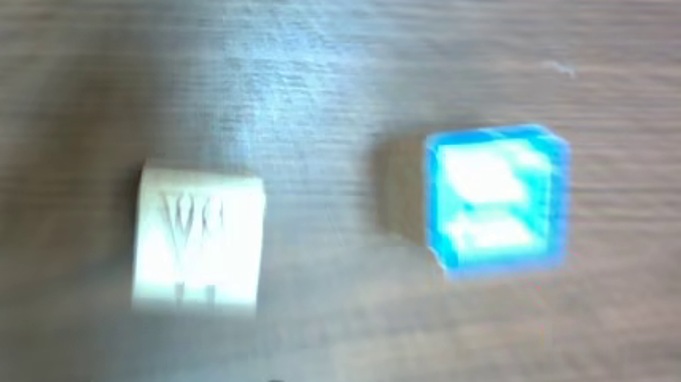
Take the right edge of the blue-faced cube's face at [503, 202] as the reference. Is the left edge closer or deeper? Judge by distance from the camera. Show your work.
Normal (right, down, forward): (0.29, 0.12, -0.95)
Result: Closer.
